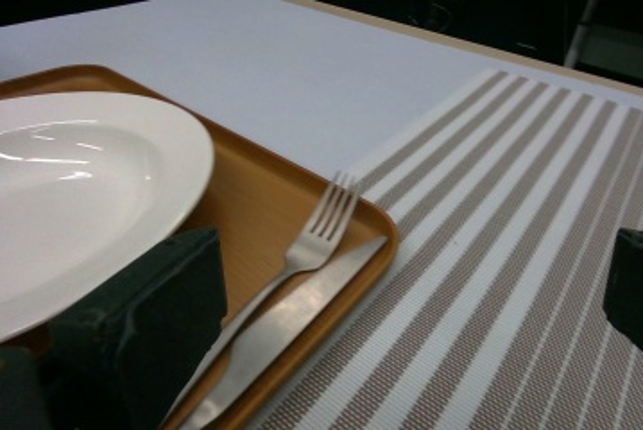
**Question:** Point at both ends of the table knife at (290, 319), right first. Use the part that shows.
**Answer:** (378, 232) and (182, 427)

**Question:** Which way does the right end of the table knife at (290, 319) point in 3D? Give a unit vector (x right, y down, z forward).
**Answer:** [0.65, -0.54, 0.54]

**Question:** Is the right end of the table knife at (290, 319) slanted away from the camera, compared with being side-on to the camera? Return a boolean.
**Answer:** true

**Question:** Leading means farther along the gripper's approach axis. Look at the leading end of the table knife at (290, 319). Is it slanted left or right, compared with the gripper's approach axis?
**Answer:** right

